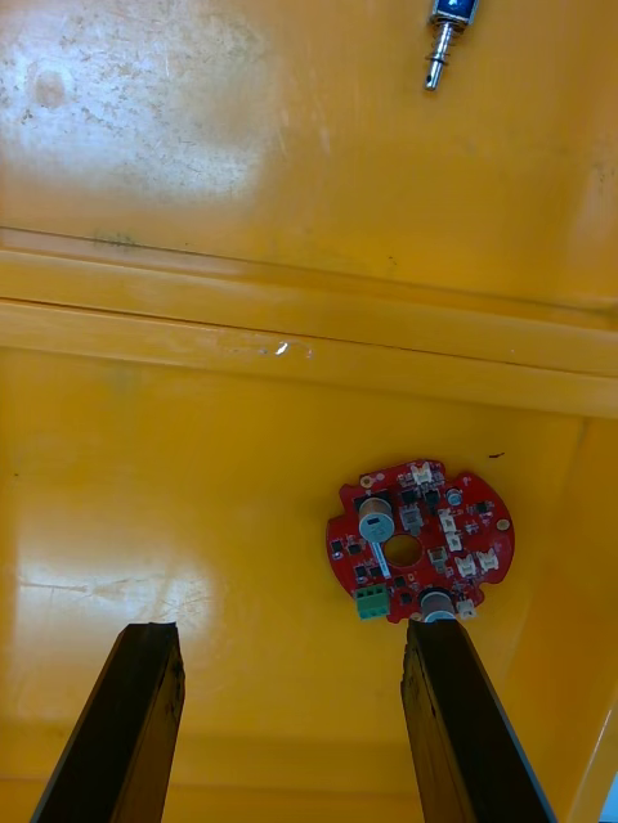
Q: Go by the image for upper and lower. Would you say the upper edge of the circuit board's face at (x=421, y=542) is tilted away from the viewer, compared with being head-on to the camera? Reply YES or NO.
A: NO
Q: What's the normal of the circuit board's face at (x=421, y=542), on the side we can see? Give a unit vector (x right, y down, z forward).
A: [-0.07, 0.32, -0.94]
